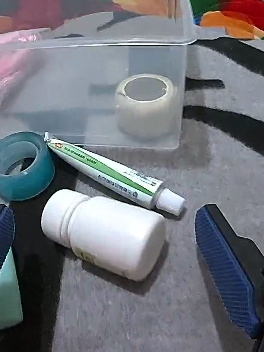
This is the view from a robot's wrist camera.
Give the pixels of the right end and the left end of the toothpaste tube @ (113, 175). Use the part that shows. (184, 210) and (42, 139)
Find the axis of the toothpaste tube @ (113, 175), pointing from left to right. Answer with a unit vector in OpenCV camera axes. (0.85, 0.42, -0.31)
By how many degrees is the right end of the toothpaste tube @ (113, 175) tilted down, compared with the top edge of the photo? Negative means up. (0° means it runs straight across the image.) 27
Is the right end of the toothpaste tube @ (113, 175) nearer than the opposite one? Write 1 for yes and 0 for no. 1
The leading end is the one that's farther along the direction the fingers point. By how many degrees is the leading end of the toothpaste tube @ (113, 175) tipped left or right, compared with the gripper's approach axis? left by 57°
